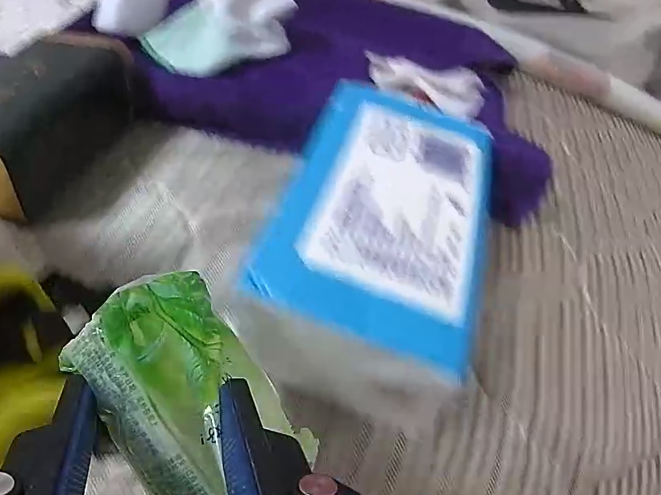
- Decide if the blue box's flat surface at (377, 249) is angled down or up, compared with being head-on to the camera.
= up
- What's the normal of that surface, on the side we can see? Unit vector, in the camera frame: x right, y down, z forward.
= x=0.16, y=-0.64, z=-0.75
